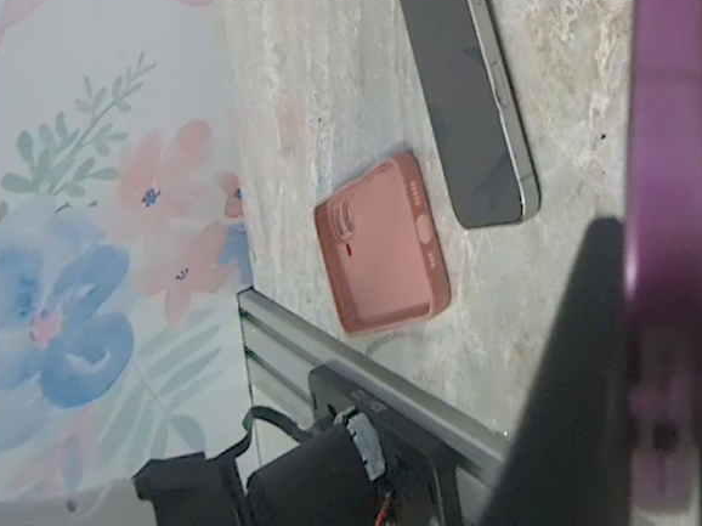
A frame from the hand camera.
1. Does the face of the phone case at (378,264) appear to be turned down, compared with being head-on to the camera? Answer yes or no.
Yes
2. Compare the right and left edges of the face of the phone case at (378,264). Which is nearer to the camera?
Right
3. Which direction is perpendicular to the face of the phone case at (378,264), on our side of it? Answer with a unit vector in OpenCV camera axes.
(-0.88, 0.36, -0.30)
